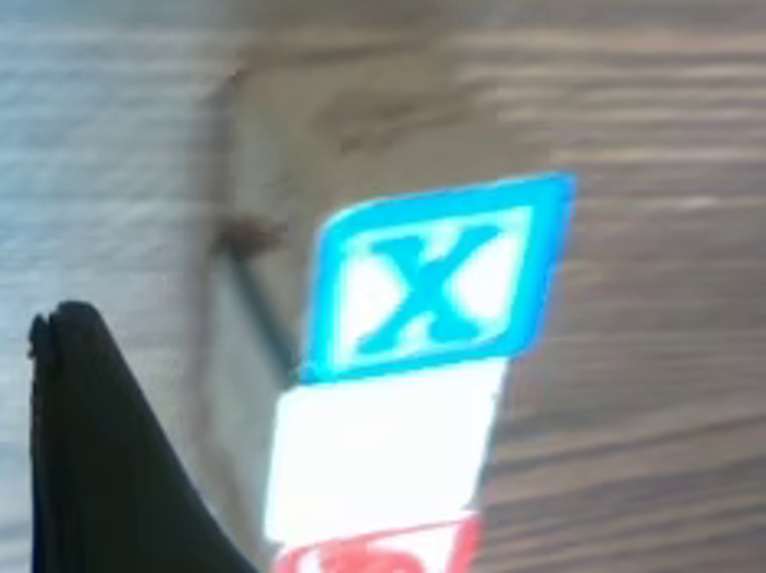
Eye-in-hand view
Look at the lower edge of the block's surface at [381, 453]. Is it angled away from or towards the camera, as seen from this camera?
away from the camera
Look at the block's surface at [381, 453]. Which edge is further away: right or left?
the right edge
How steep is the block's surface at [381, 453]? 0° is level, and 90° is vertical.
1°
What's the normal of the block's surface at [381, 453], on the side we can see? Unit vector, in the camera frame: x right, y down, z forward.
[0.41, 0.64, -0.65]
